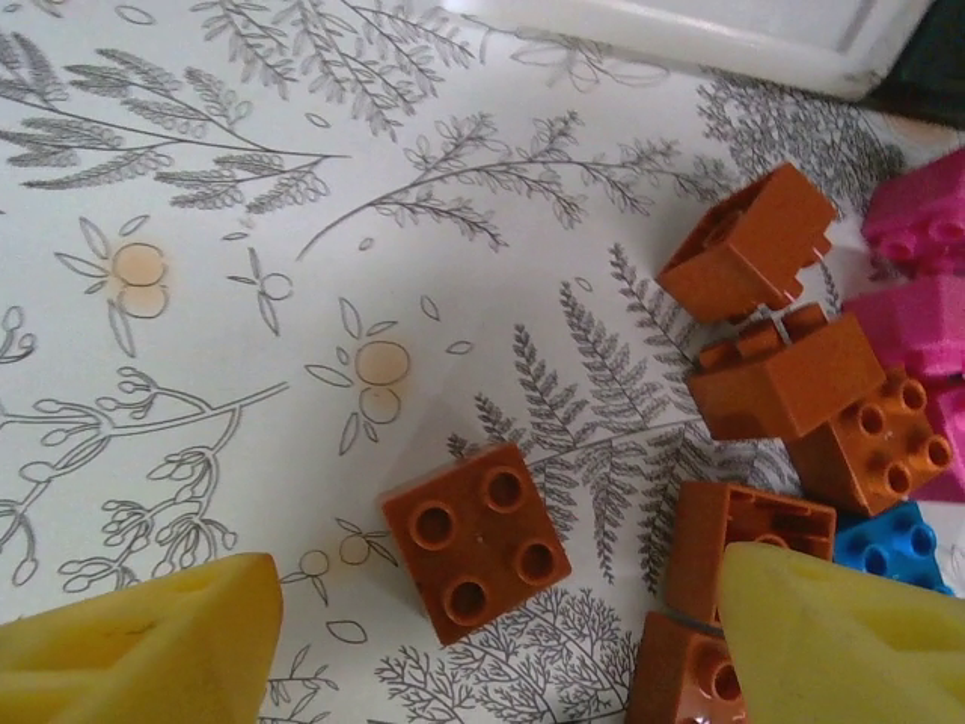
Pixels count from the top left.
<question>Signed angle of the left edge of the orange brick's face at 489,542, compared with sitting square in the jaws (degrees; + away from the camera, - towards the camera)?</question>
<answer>-10</answer>
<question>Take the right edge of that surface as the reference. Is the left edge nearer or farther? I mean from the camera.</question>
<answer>Nearer.</answer>
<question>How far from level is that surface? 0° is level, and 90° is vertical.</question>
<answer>6 degrees.</answer>
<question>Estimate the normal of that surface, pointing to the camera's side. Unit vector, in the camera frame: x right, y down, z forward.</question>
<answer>x=0.16, y=-0.18, z=-0.97</answer>
